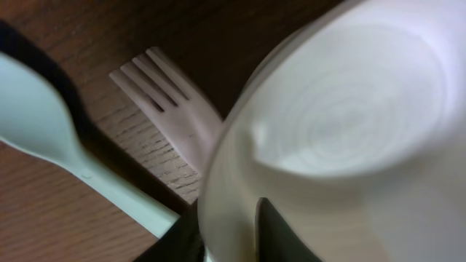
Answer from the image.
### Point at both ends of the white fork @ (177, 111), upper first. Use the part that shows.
(133, 56) and (217, 160)

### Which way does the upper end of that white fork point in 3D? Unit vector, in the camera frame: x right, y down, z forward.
[-0.54, -0.74, -0.41]

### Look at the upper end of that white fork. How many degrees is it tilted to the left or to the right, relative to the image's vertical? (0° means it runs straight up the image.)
Left by 39 degrees.

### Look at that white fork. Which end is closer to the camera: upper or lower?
Upper.

